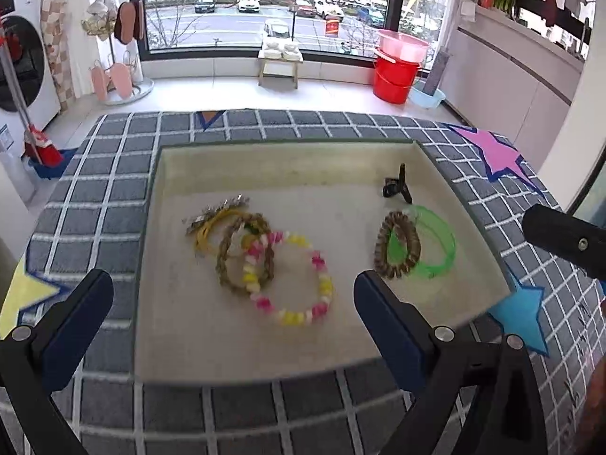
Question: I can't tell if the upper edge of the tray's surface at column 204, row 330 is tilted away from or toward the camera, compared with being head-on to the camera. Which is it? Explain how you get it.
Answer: Normal (right, down, forward): x=0.18, y=-0.62, z=-0.76
Result: Away from the camera.

